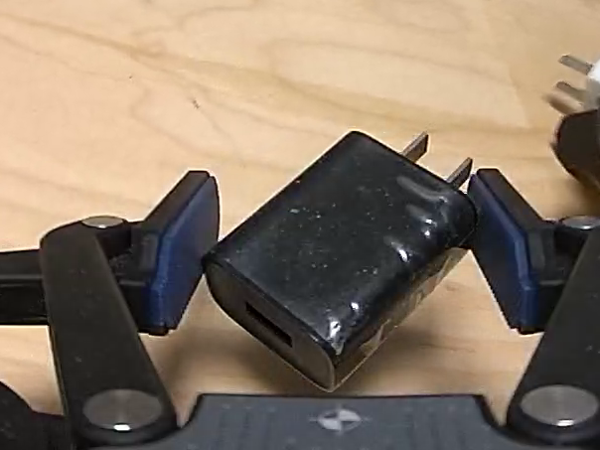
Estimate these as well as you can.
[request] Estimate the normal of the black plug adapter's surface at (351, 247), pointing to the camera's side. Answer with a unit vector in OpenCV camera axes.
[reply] (0.02, -0.52, -0.85)
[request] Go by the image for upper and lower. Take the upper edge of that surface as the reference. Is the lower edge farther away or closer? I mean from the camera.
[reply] closer
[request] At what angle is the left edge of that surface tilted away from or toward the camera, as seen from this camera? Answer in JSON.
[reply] {"direction": "toward", "degrees": 5}
